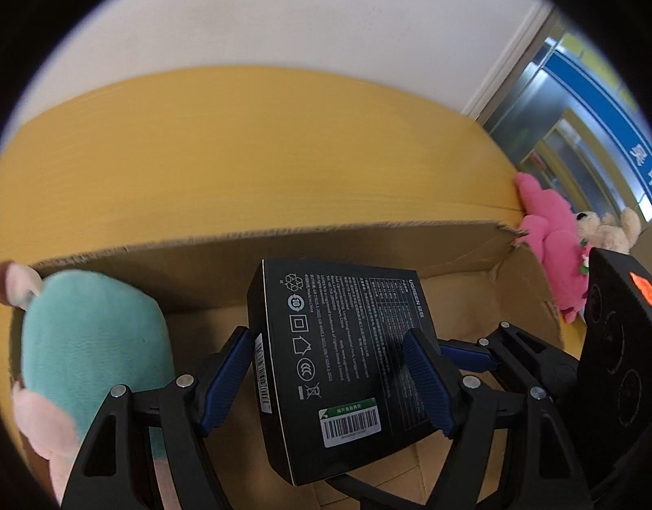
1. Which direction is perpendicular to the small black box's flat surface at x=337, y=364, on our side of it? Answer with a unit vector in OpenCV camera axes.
(0.42, -0.49, -0.76)
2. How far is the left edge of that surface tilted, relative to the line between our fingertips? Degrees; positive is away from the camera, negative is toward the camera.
-24
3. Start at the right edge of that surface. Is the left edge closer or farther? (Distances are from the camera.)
closer
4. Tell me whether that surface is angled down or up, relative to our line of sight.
up
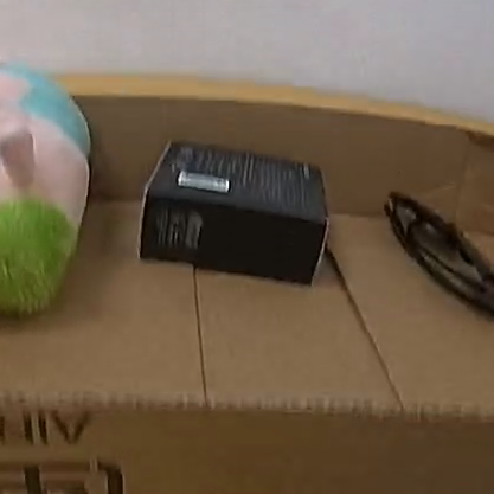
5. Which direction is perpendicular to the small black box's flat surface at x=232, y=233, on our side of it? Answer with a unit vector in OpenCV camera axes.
(-0.04, 0.37, -0.93)
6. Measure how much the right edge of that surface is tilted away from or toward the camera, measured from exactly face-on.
3 degrees toward
